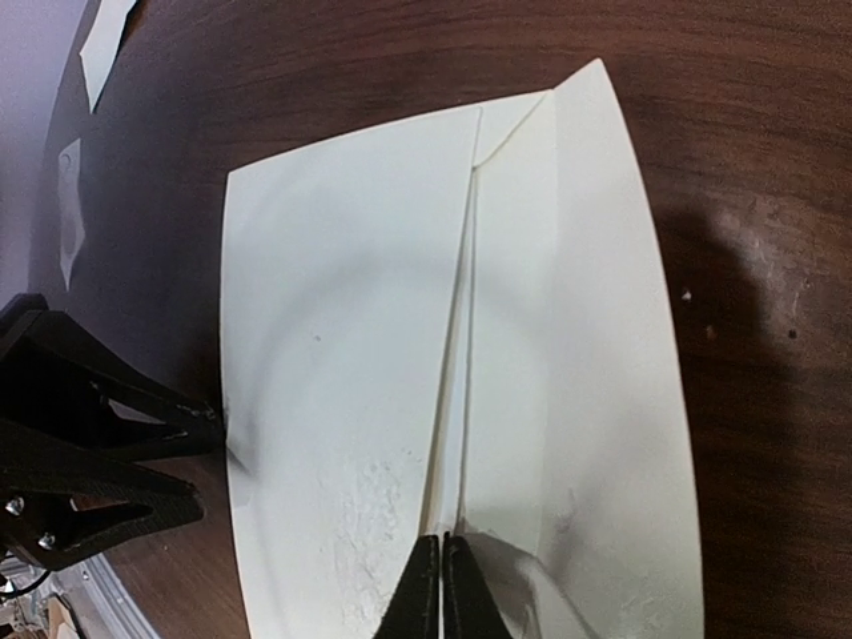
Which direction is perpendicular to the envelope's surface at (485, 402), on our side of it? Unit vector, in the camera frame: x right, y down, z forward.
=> [-0.55, 0.00, -0.83]
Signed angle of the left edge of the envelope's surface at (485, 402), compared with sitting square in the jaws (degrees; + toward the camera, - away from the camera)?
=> -32
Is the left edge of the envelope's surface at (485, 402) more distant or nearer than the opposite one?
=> More distant.
